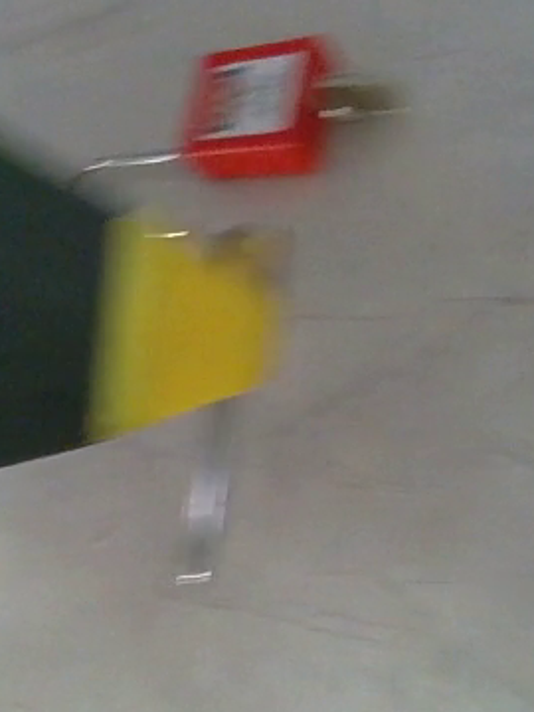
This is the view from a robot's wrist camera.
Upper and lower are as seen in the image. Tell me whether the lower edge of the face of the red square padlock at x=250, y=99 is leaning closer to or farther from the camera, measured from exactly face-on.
closer

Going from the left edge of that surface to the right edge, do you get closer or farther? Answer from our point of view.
closer

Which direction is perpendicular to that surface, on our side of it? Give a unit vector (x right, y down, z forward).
x=-0.41, y=-0.27, z=-0.87

